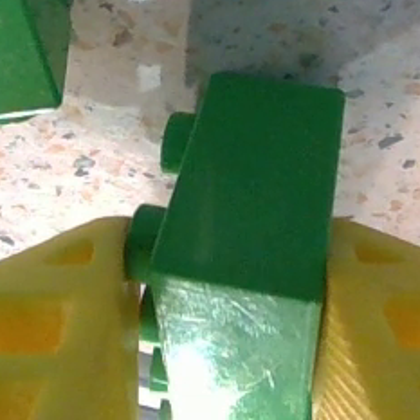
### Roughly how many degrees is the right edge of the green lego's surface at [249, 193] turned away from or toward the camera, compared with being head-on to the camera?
toward by 1 degree

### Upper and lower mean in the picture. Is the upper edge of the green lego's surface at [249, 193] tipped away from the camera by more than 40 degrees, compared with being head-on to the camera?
no

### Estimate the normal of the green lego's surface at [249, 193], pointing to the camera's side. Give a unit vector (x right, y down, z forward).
x=-0.05, y=-0.49, z=-0.87

